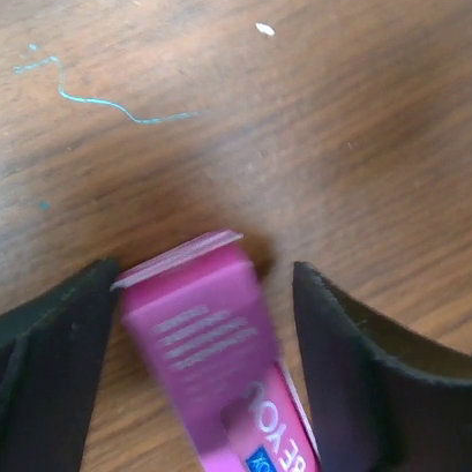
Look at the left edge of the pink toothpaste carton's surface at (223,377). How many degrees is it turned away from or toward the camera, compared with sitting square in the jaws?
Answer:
toward the camera by 12°
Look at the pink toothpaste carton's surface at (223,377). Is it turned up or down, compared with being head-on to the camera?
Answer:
down
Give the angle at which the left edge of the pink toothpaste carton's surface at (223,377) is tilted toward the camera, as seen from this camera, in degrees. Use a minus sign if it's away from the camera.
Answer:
15
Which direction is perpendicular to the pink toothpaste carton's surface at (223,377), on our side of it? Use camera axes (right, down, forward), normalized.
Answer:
x=0.25, y=0.27, z=-0.93
